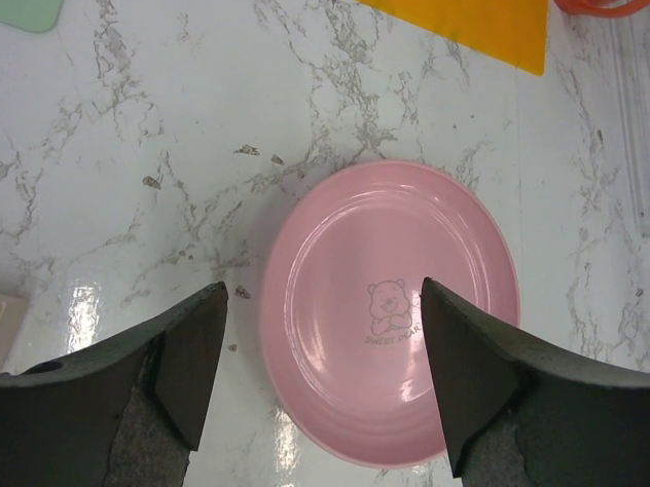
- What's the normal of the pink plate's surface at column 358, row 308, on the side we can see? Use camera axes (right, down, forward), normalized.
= (0.37, -0.09, -0.93)
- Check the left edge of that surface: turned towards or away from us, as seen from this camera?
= Towards us
